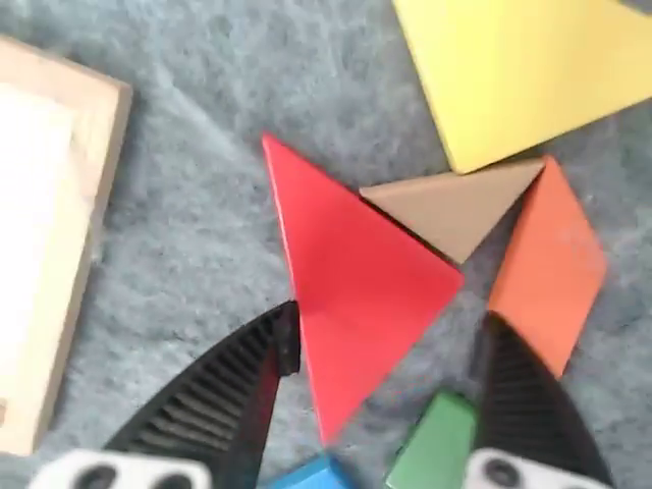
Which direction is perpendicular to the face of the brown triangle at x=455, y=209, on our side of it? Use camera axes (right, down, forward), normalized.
x=-0.01, y=0.48, z=-0.88
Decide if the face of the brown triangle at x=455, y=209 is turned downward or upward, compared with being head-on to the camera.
downward
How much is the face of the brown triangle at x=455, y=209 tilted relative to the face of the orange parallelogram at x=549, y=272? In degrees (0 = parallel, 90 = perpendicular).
14°
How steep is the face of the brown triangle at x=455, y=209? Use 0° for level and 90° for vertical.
12°
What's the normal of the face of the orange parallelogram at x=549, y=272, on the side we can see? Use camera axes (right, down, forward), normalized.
x=-0.02, y=0.26, z=-0.97
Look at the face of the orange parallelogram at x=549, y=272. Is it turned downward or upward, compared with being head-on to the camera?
downward
